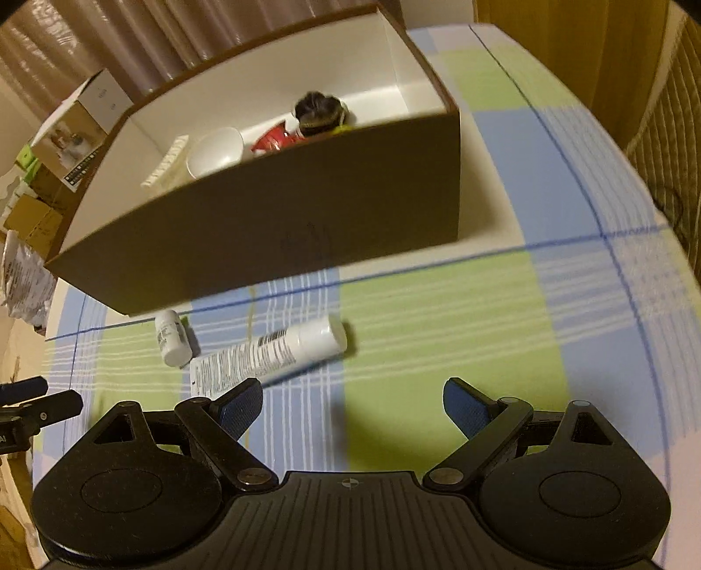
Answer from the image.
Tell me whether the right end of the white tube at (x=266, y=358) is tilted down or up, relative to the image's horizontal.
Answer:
up
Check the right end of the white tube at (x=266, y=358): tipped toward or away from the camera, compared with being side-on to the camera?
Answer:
toward
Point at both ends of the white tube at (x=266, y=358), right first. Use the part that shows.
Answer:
(x=346, y=332) and (x=187, y=382)
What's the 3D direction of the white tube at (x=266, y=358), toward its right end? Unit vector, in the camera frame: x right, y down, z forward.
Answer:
(0.90, -0.34, -0.28)
